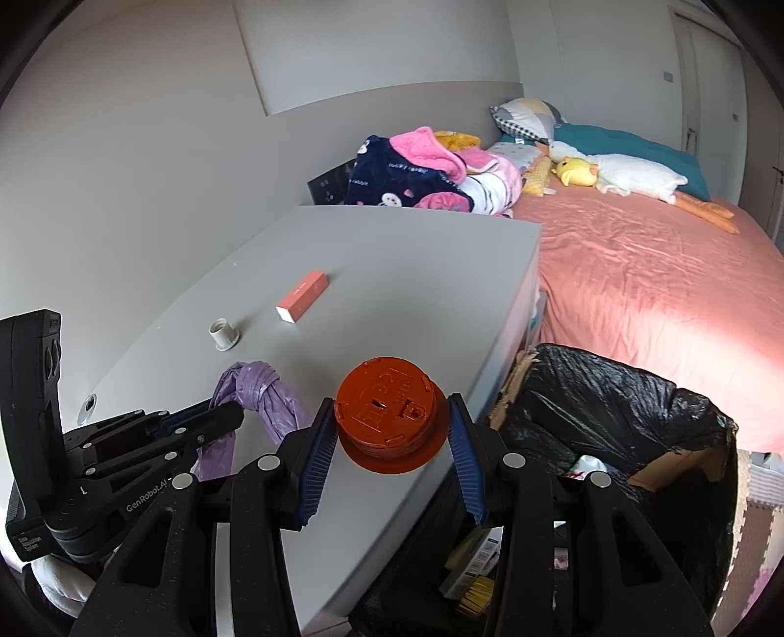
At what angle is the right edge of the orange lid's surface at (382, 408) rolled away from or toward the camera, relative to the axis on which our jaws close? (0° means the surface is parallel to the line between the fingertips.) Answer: 4° toward the camera.
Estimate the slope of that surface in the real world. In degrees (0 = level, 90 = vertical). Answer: 12°.
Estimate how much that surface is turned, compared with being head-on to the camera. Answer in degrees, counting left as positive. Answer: 6
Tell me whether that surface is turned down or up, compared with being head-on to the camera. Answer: Up.
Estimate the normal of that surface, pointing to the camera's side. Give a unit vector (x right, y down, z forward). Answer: (-0.07, -0.61, -0.79)
